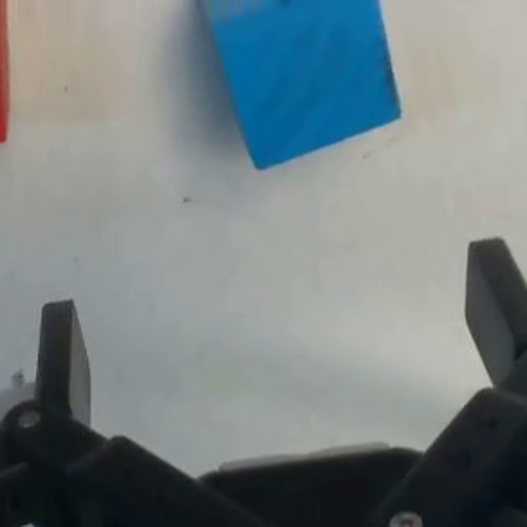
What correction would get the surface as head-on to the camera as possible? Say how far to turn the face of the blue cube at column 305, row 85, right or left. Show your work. Normal (right, down, forward): x=0.16, y=0.45, z=-0.88
Result: Turn it 12 degrees left.
